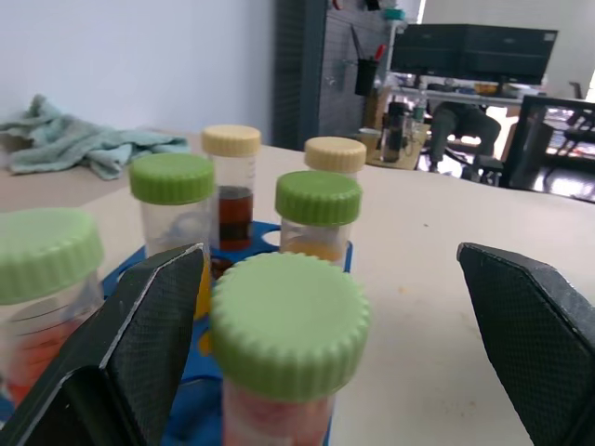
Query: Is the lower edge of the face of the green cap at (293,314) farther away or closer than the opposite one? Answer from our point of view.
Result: Closer.
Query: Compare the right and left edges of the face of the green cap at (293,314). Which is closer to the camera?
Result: The left edge.
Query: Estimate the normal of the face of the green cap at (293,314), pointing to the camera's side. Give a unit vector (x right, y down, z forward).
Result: (0.14, -0.87, -0.47)
